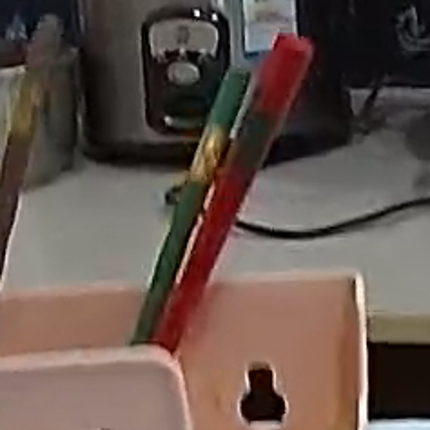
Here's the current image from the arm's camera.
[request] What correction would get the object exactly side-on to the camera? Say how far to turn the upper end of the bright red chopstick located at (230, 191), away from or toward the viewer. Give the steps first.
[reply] Ends: upper (300, 37); lower (163, 348)
Axis, lower to upper (right, down, forward): x=0.38, y=-0.89, z=-0.25
Result: Turn it away from the viewer by 14 degrees.
